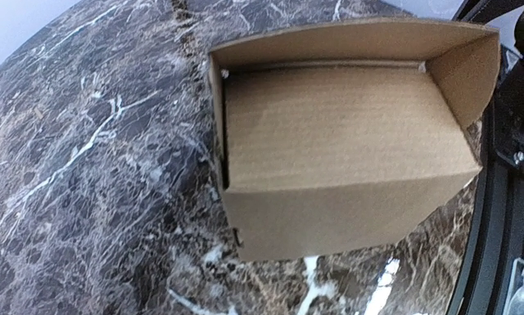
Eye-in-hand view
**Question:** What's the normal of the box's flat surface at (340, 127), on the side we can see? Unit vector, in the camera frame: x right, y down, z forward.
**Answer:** (-0.02, -0.49, -0.87)

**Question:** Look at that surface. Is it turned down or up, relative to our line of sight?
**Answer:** up

